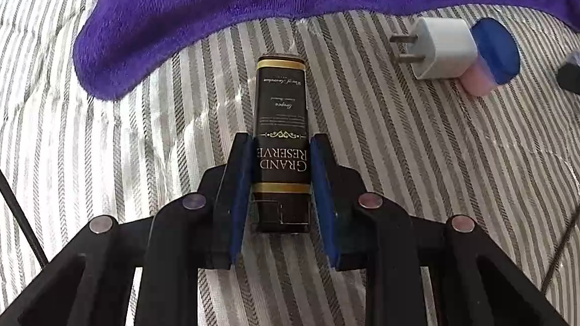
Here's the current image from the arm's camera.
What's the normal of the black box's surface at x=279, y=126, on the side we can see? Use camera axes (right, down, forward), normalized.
x=0.10, y=-0.24, z=-0.97
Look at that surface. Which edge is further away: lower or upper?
upper
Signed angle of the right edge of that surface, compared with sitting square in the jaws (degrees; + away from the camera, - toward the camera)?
3
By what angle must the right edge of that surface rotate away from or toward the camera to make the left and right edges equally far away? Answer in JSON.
{"turn": "toward", "degrees": 5}
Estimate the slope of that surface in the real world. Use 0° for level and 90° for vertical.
1 degree
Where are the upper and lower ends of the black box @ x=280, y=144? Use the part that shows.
x=281, y=55 and x=279, y=232
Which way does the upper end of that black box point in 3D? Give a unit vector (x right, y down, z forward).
x=0.00, y=-0.97, z=0.23
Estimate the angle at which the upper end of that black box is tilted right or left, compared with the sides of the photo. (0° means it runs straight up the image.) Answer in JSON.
{"direction": "right", "degrees": 1}
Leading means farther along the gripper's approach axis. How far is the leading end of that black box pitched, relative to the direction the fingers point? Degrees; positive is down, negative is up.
-43
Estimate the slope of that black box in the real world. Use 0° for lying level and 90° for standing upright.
0 degrees
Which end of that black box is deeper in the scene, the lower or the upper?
upper
